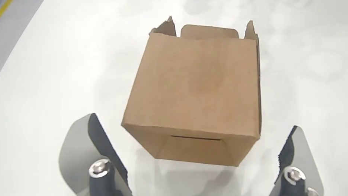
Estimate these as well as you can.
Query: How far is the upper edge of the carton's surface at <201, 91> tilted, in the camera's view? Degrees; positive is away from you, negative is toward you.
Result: 35
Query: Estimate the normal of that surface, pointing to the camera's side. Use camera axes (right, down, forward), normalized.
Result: x=-0.15, y=-0.55, z=-0.82
